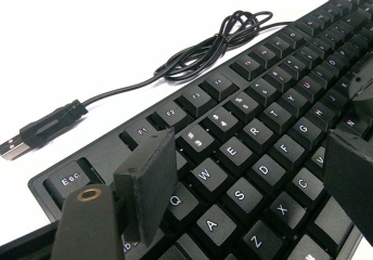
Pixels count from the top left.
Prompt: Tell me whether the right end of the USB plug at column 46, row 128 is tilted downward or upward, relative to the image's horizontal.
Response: Up.

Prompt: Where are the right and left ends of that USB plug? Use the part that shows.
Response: column 83, row 106 and column 2, row 155

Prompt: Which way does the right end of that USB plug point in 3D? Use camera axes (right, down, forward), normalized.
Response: [0.76, -0.61, 0.24]

